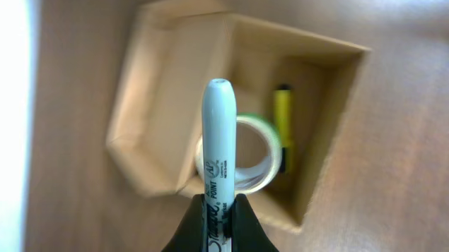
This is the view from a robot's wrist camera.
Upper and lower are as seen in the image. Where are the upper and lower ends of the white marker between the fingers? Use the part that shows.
x=219, y=79 and x=219, y=251

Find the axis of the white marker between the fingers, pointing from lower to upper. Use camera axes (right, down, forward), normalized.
[0.01, -0.96, -0.29]

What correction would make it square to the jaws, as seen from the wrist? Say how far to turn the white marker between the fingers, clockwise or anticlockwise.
0°

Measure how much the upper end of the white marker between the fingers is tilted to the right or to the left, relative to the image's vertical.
0°

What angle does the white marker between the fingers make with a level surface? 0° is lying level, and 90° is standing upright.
12°

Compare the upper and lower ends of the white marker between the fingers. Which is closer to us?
the upper end

